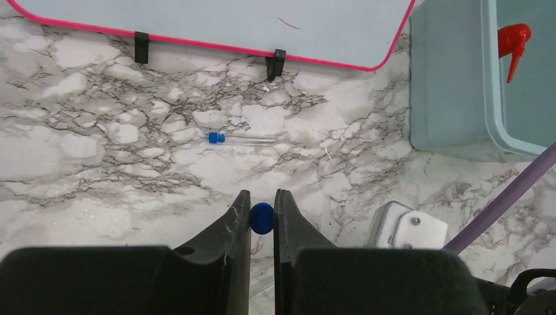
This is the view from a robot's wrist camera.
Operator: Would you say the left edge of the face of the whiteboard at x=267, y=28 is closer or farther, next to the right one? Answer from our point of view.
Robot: Closer
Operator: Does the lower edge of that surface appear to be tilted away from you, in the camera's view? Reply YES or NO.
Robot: YES
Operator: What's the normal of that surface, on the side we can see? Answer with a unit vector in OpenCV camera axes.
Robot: [0.25, 0.62, -0.74]
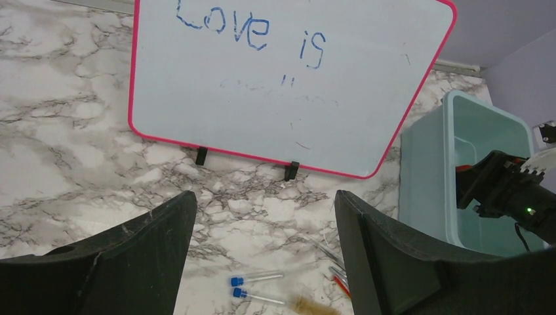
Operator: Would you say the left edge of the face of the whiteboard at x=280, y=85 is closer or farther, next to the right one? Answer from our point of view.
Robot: Closer
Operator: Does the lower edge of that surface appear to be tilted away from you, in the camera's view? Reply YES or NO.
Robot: YES
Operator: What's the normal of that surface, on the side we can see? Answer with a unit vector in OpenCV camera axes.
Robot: [0.14, 0.49, -0.86]
